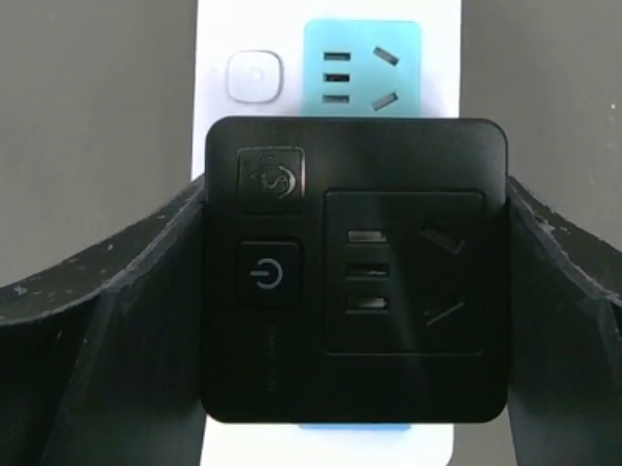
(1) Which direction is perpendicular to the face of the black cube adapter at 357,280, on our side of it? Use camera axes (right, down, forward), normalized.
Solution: (-0.09, 0.11, -0.99)
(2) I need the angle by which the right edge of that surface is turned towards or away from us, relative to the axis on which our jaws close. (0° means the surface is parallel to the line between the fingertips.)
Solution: 0°
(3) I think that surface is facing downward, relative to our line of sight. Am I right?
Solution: yes
